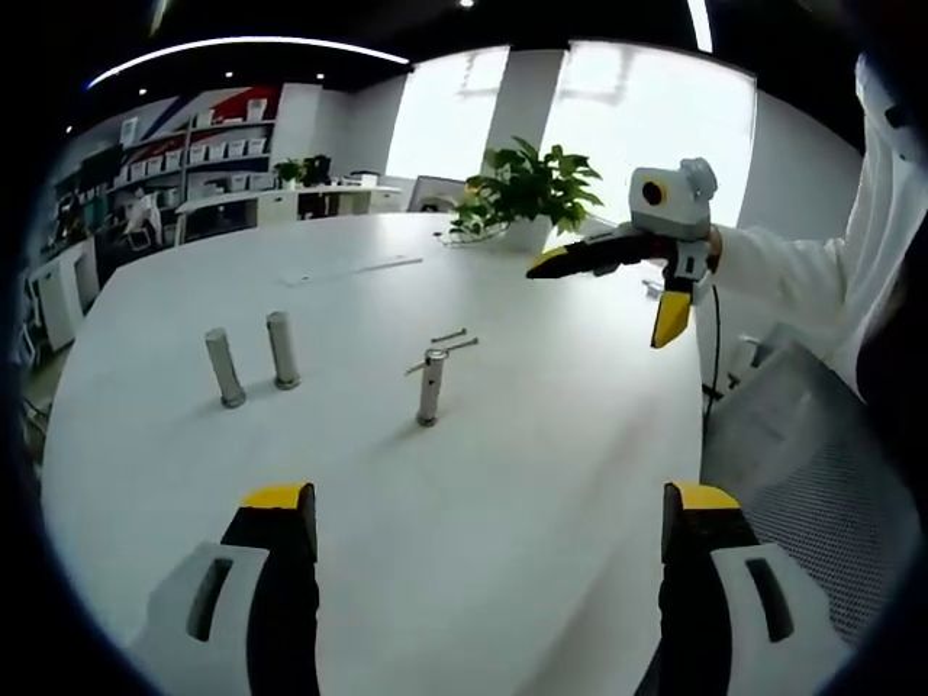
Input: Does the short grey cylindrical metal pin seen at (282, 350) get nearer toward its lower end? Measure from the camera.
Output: nope
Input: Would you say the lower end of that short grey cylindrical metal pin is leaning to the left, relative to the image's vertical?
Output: nope
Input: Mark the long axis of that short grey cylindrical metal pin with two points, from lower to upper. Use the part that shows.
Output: (290, 389) and (276, 311)
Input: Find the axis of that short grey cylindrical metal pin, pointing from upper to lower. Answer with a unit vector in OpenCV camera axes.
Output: (-0.14, 0.86, 0.49)
